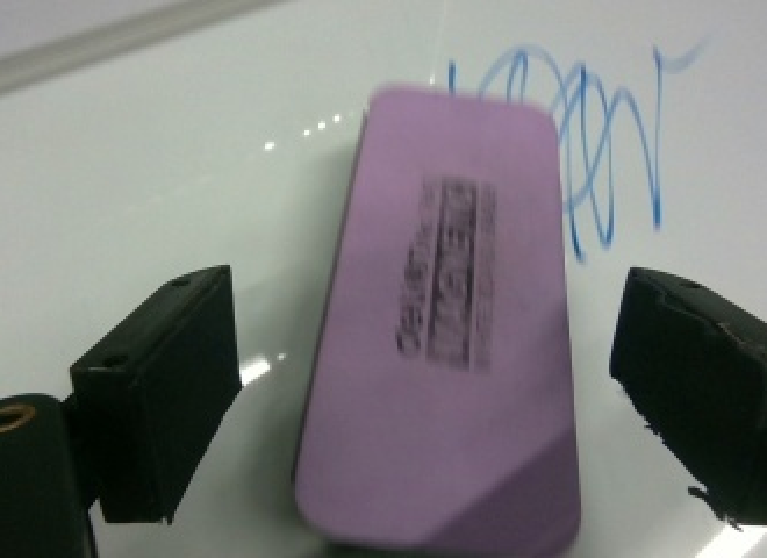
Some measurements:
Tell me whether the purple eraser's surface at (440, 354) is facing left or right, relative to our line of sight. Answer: right
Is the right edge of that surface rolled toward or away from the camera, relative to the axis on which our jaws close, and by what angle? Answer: away from the camera by 4°
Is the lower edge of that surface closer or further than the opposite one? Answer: closer
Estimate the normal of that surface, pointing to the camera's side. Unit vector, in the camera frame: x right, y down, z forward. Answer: [0.07, -0.48, -0.88]
